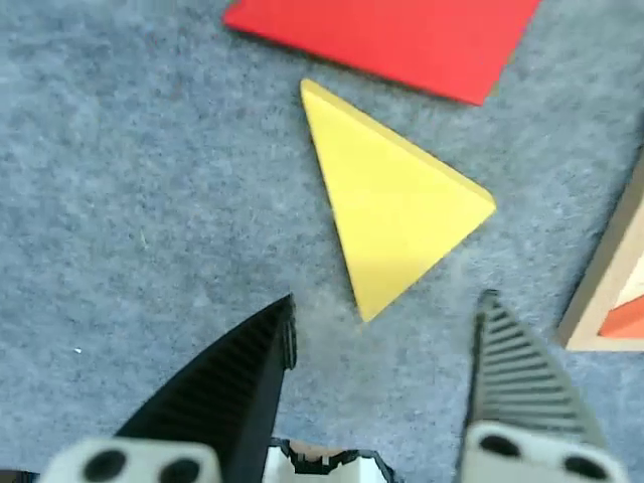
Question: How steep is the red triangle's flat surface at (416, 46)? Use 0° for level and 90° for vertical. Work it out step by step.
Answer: Normal (right, down, forward): (-0.03, 0.64, -0.77)
Up: (-0.04, 0.65, -0.76)
Result: 1°

